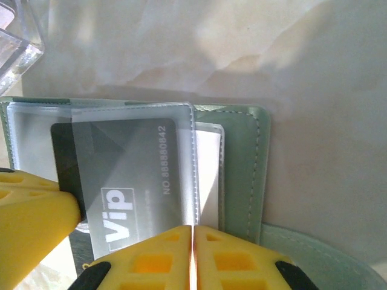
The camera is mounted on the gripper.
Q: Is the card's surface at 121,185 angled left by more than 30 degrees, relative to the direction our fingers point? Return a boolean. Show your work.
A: Normal (right, down, forward): (-0.22, 0.19, -0.96)
Fingers: (0.00, -0.43, 0.91)
Result: False
